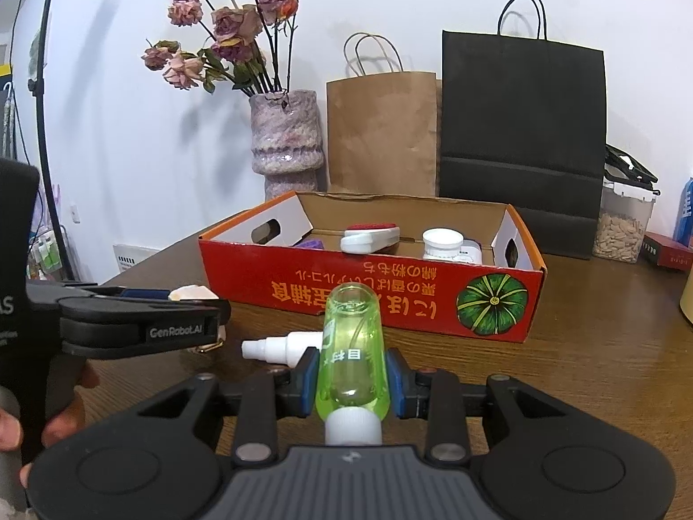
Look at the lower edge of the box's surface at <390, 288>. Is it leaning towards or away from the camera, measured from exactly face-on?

Away

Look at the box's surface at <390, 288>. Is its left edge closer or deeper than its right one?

Deeper

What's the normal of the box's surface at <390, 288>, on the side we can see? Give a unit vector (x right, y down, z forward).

(-0.31, 0.44, -0.84)

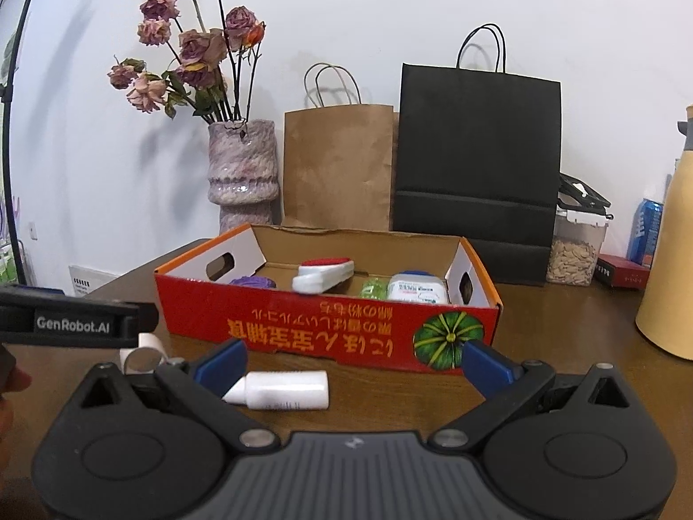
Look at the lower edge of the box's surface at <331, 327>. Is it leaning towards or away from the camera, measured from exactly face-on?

Away

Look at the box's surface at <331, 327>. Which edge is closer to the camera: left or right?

Right

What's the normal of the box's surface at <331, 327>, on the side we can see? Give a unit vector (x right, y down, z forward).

(-0.19, 0.37, -0.91)

